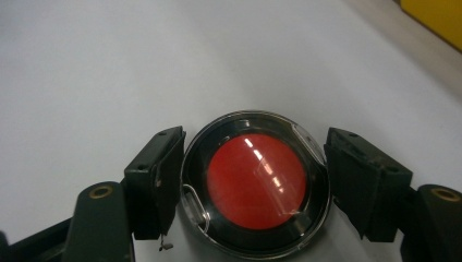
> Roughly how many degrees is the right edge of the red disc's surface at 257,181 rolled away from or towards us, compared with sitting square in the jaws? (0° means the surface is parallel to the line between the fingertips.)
Towards by 3 degrees
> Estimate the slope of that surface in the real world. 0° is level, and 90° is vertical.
3 degrees
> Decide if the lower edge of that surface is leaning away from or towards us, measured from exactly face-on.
Towards
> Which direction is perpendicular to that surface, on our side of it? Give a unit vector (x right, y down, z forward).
(-0.03, -0.49, -0.87)
